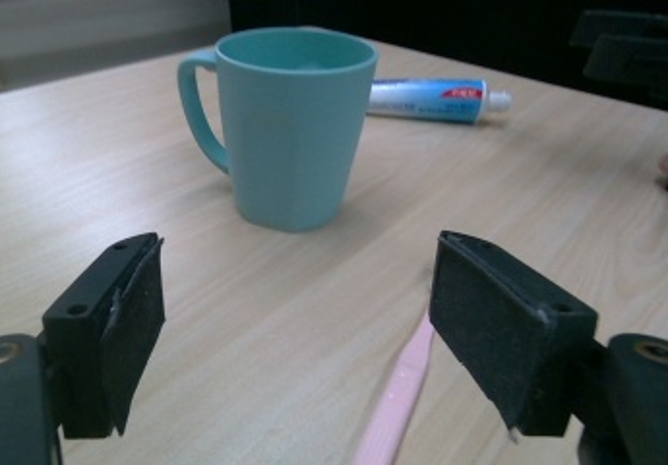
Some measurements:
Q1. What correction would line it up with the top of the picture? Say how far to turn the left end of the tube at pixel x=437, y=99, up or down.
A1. turn it down by 2°

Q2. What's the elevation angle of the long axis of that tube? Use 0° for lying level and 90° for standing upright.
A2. 4°

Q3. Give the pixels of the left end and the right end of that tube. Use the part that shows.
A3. x=370, y=97 and x=510, y=102

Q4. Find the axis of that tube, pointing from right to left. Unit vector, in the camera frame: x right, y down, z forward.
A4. [-0.99, -0.11, 0.03]

